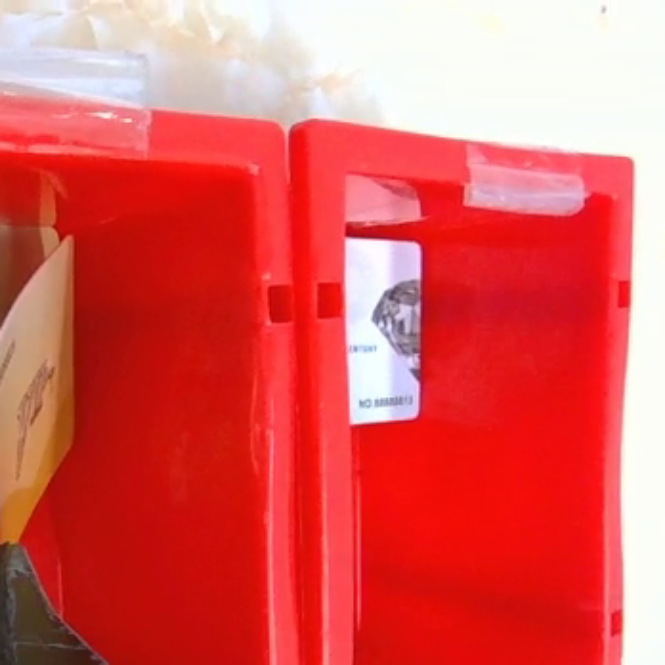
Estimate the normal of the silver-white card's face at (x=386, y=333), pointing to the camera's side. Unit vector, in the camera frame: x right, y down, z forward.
[0.76, 0.01, -0.65]
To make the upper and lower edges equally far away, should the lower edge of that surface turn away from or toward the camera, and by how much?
turn it toward the camera by 1 degree
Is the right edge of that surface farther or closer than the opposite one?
farther
